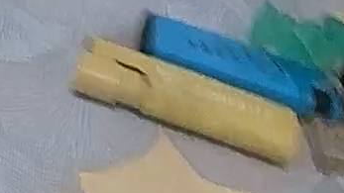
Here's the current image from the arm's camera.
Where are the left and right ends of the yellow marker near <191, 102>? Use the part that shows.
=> <78, 60> and <302, 146>
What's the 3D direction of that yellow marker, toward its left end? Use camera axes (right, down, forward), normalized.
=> x=-0.93, y=-0.34, z=-0.15
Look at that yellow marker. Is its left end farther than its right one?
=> No
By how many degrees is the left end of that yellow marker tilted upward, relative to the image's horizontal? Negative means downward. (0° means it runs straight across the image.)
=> 21
